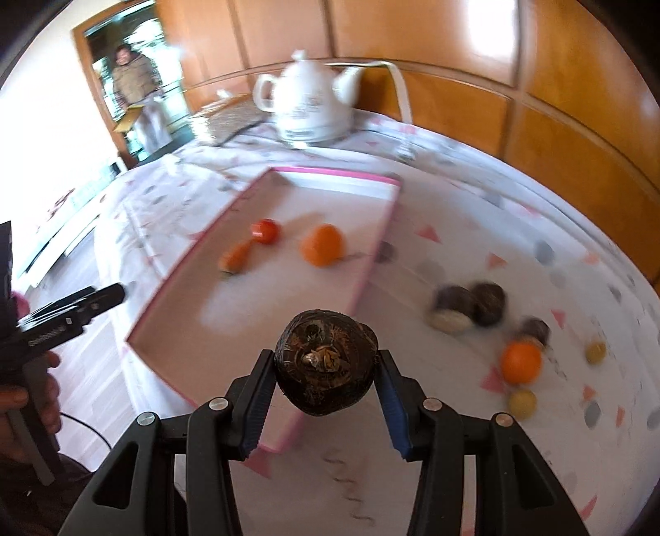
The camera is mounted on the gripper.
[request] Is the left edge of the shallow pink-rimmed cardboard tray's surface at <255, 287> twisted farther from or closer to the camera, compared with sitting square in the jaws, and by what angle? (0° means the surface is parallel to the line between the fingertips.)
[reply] Farther by 7 degrees.
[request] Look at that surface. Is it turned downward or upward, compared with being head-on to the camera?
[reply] Up.
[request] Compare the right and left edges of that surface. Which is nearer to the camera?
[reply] Right.
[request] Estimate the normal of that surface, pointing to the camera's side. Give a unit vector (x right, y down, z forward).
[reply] (-0.10, -0.62, -0.78)
